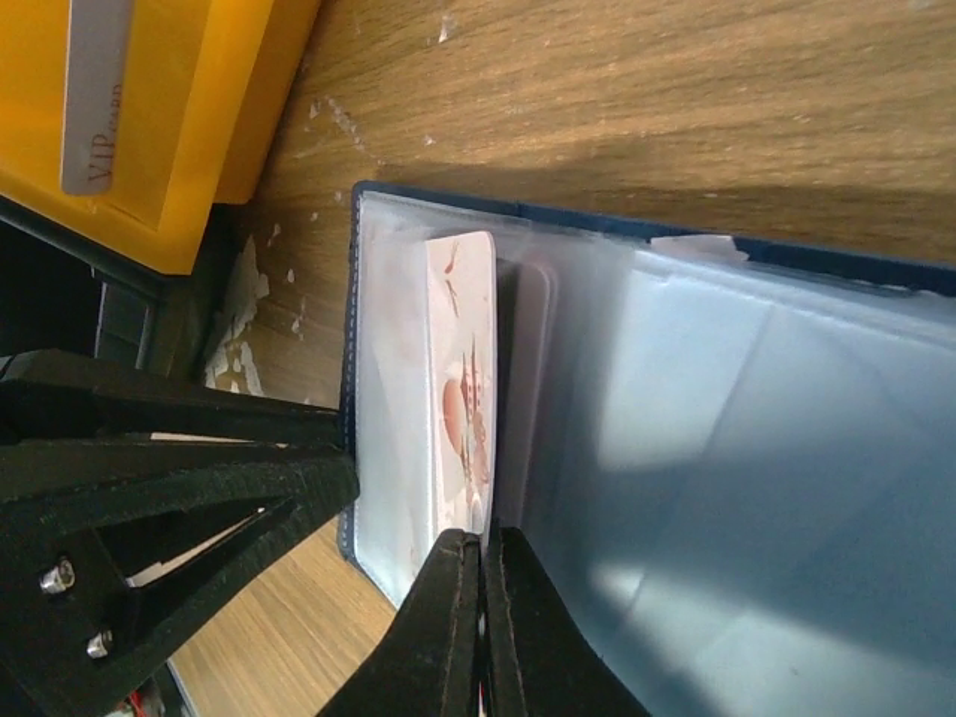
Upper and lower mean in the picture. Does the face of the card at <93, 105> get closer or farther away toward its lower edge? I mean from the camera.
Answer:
Farther away
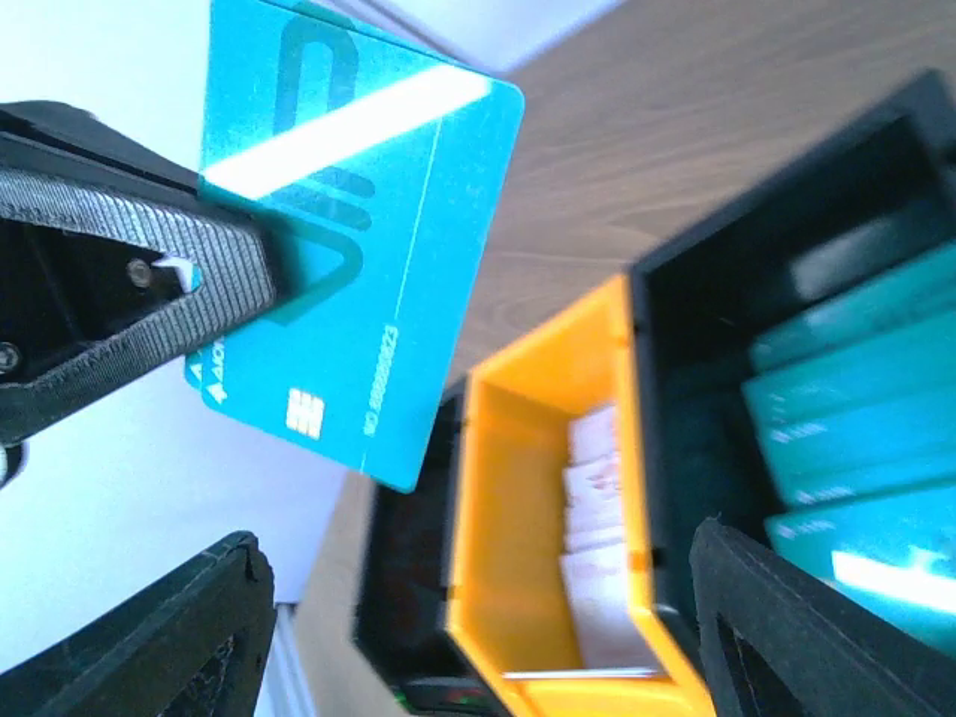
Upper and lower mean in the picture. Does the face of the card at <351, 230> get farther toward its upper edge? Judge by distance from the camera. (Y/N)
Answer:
N
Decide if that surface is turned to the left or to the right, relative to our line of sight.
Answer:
To the left
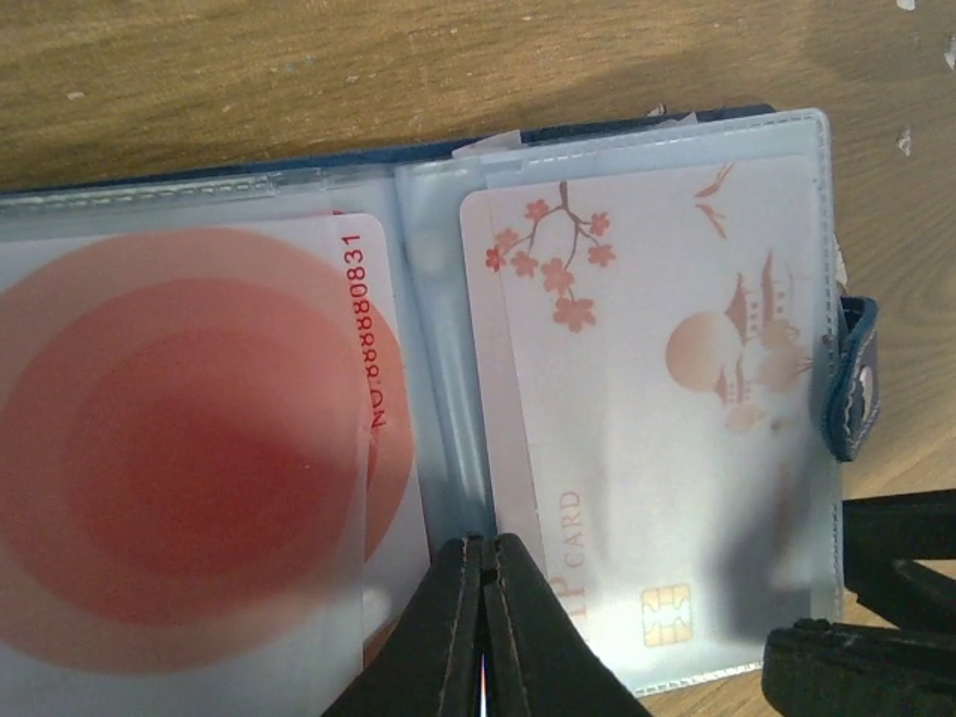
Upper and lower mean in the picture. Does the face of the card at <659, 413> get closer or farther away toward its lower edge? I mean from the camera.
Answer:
Farther away
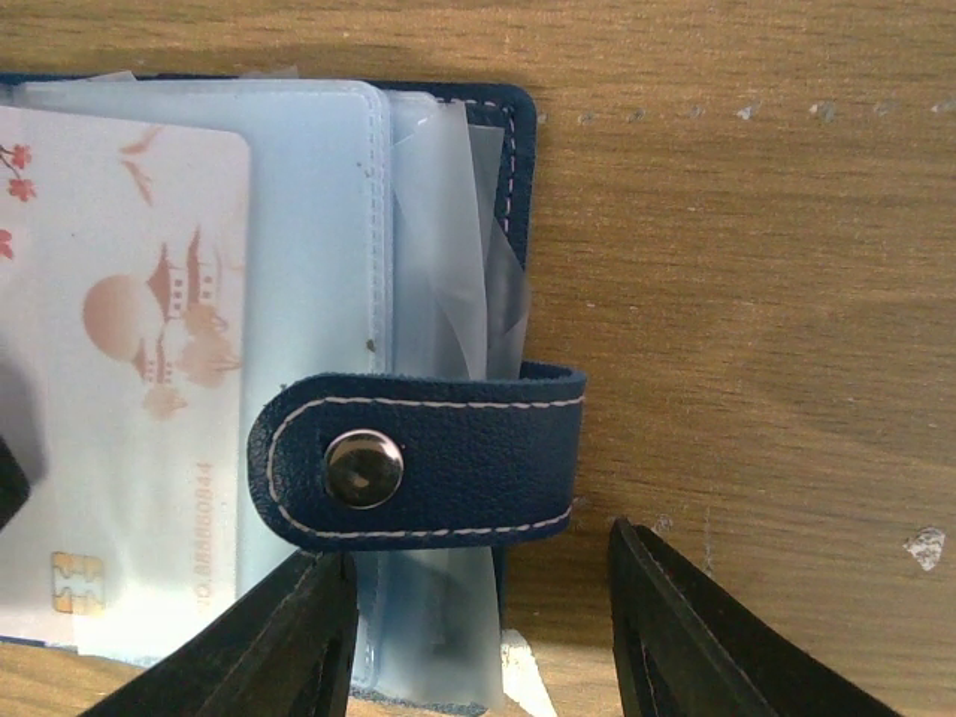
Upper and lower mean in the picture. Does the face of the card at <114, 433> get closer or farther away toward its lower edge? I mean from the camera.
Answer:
Farther away
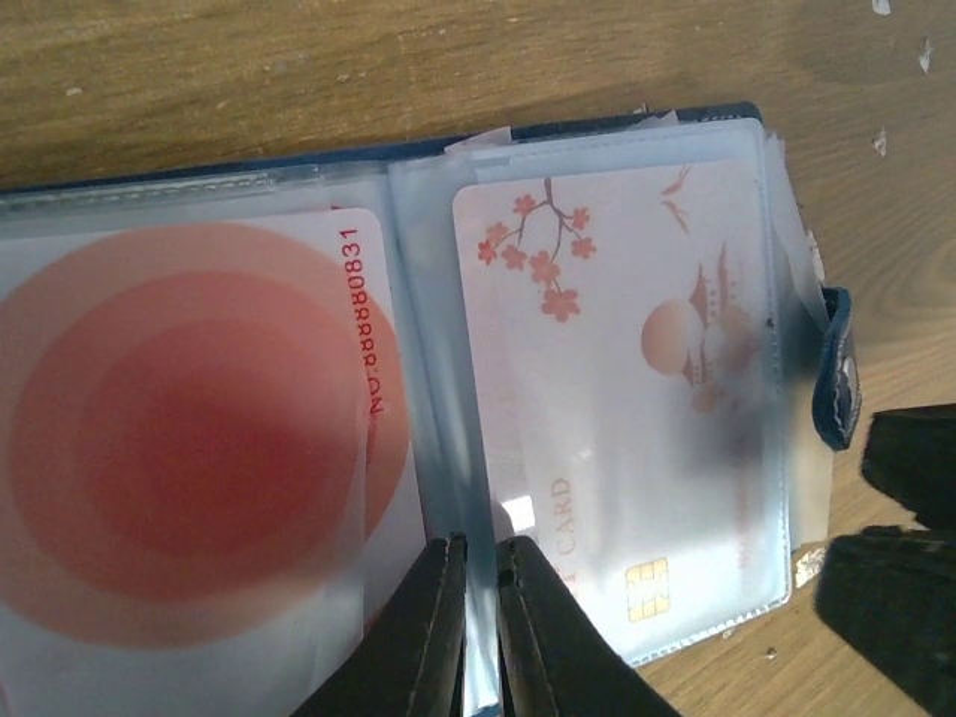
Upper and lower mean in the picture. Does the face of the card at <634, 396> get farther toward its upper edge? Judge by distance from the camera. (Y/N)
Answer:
N
